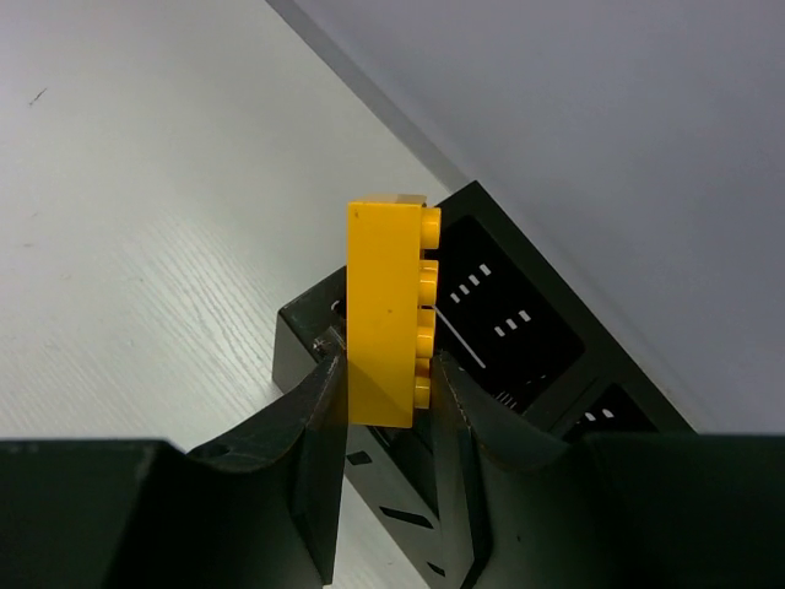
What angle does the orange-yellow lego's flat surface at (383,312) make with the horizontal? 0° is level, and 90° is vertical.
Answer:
41°
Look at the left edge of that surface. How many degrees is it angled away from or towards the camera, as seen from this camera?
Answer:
9° away
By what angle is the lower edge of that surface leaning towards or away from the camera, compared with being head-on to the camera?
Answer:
16° away
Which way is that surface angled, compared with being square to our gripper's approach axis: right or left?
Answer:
Left
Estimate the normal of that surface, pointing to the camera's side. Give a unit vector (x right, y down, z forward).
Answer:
x=-0.13, y=0.23, z=-0.96
